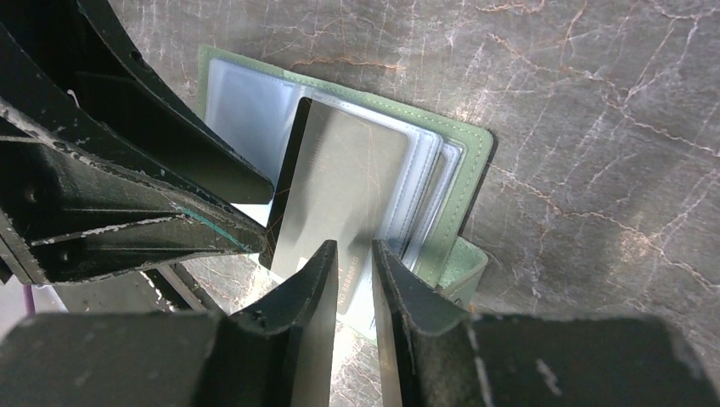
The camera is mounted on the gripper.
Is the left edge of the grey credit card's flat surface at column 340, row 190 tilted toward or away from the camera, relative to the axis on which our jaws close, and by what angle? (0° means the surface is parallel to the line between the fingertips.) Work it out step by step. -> Normal (right, down, forward): (-0.46, 0.12, -0.88)
Line between the fingertips: (1.00, 0.00, 0.00)
Result: 27° away
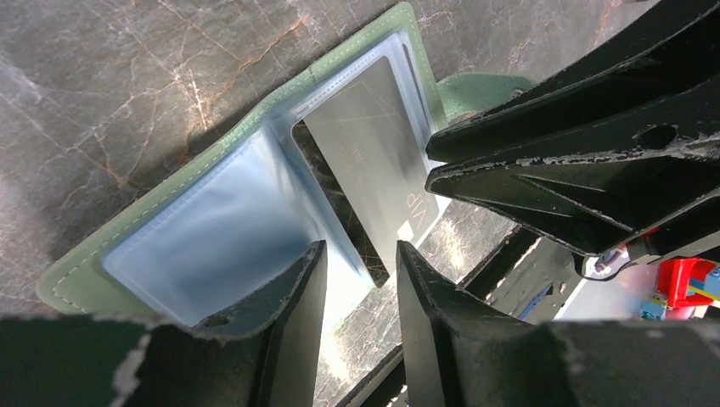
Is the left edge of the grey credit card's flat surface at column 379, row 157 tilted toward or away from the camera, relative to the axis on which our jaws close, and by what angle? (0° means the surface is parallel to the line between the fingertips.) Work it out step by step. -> Normal (right, down, forward): (0.65, 0.16, -0.74)
Line between the fingertips: (1.00, 0.00, -0.01)
Result: 41° toward
